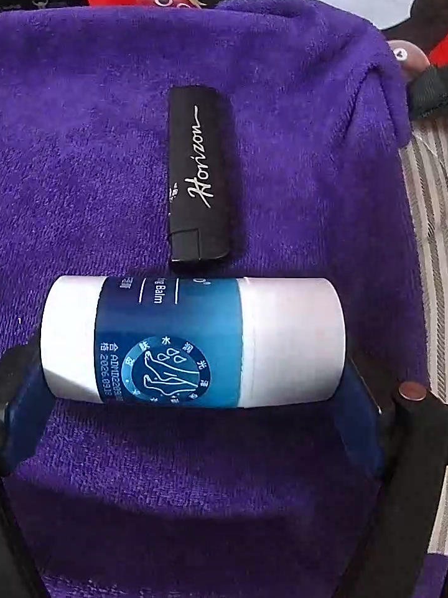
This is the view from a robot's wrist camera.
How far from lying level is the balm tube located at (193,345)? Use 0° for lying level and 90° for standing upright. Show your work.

Ends: right (345,341); left (40,335)
Axis, left to right (right, down, forward): [1.00, 0.01, 0.09]
Up: [0.06, -0.25, -0.97]
Result: 1 deg

